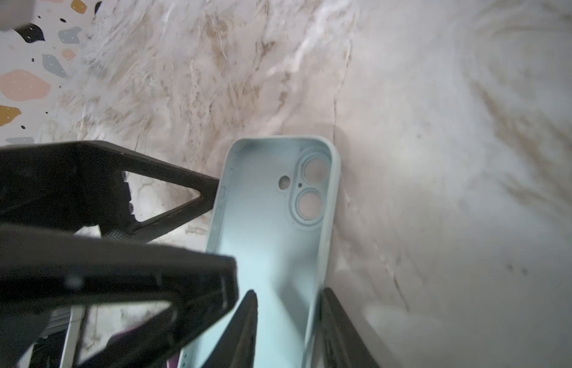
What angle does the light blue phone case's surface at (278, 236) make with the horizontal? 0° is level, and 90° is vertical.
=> 0 deg
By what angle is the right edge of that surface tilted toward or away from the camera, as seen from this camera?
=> Toward the camera by 30 deg
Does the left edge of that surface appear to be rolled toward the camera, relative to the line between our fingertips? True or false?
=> False
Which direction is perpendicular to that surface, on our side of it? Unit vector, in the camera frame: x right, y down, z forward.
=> x=-0.46, y=-0.21, z=-0.86
